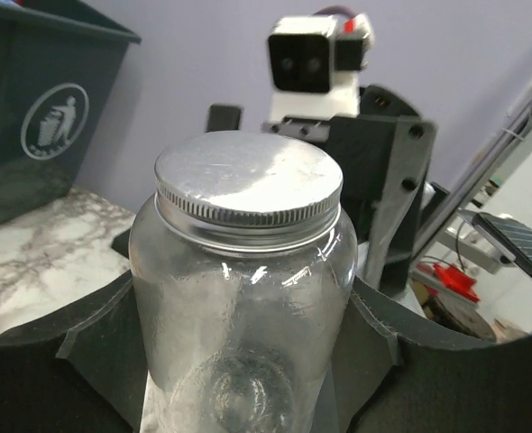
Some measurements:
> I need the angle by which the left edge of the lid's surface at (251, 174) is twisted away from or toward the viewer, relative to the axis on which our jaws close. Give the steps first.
Normal (right, down, forward): x=0.09, y=-0.84, z=-0.54
Line between the fingertips: x=1.00, y=0.00, z=0.02
Result: 5° toward the viewer.
